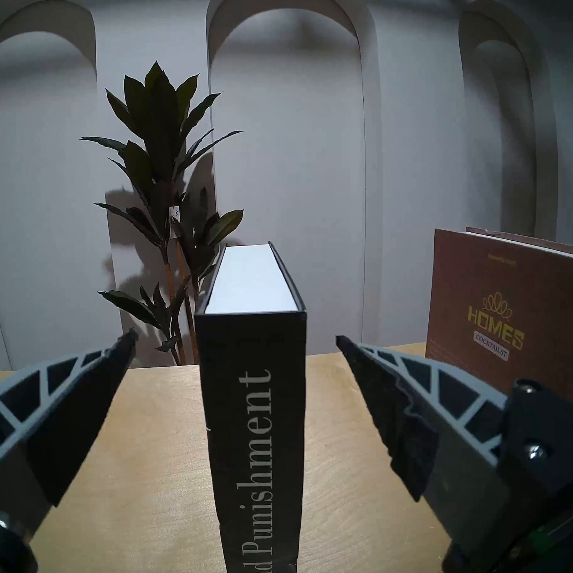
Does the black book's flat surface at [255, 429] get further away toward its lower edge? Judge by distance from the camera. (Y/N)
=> Y
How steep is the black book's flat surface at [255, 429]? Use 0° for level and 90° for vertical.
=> 90 deg.
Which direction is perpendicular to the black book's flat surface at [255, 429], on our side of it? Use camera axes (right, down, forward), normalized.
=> [0.13, 0.29, -0.95]
